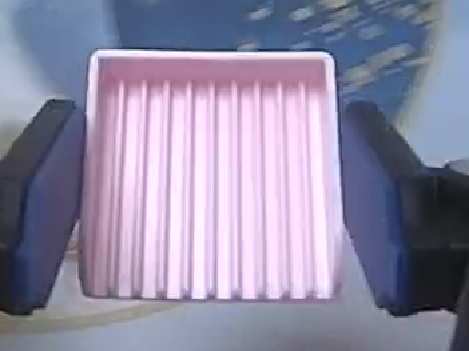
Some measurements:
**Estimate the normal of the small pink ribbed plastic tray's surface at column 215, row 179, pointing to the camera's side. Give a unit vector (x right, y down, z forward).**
[-0.01, -0.33, -0.94]

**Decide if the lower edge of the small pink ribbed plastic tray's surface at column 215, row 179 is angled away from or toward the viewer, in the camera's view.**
Toward

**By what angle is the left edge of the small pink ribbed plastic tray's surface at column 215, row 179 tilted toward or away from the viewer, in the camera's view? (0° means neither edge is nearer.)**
1° away

